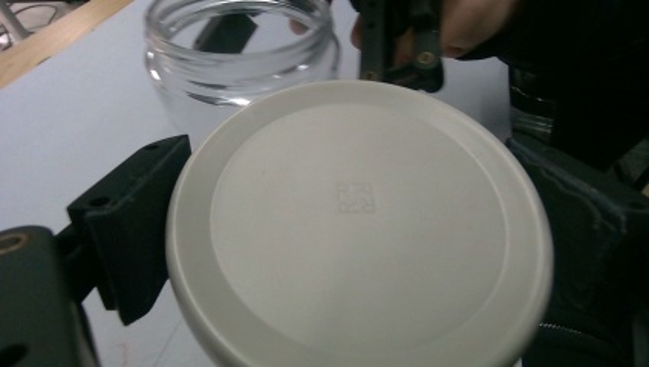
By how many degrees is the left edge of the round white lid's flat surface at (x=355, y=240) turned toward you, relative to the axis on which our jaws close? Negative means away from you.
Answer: 1
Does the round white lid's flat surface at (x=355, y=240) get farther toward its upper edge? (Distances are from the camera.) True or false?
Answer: true
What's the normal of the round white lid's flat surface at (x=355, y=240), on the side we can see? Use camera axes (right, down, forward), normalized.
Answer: [0.02, -0.53, -0.85]
